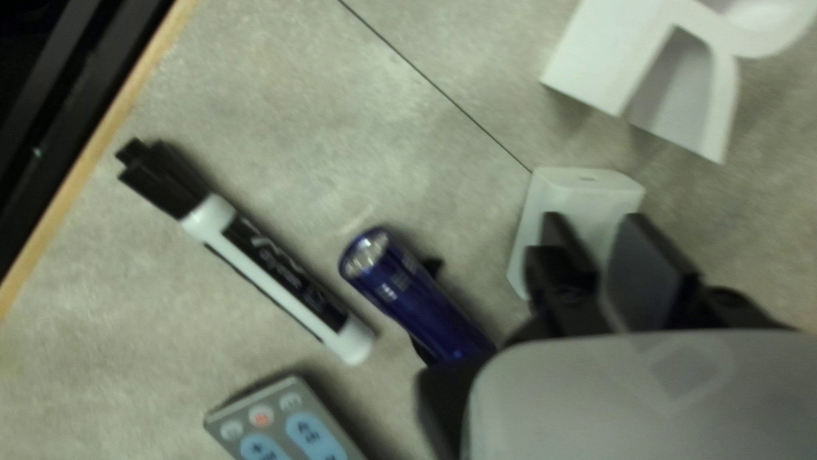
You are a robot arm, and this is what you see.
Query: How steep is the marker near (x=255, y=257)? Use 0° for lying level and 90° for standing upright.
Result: 1°
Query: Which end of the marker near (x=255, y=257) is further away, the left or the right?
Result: right
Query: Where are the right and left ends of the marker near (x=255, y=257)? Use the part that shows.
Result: (x=367, y=355) and (x=127, y=144)
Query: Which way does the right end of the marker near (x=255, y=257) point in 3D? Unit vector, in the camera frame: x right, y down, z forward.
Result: [0.58, 0.67, 0.47]
